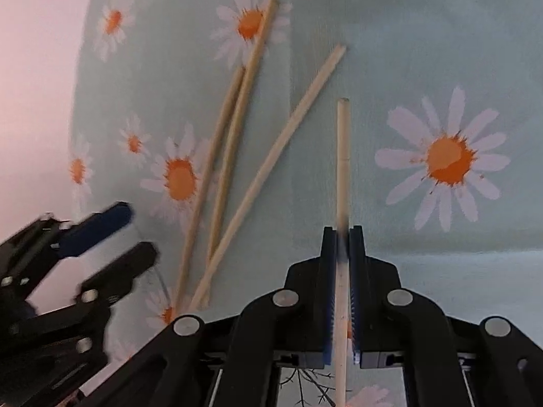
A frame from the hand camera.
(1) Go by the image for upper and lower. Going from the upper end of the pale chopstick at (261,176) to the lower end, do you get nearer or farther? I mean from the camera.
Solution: Farther
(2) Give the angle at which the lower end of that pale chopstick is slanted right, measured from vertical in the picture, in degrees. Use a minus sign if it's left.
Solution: -30
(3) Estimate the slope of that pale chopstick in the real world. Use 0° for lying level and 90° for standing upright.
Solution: 1 degree
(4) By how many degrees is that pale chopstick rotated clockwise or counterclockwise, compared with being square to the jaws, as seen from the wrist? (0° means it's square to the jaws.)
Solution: 32 degrees clockwise
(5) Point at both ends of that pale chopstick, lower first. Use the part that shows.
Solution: (189,311) and (342,45)
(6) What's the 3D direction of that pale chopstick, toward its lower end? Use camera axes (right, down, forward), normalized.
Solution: (-0.49, 0.81, 0.33)
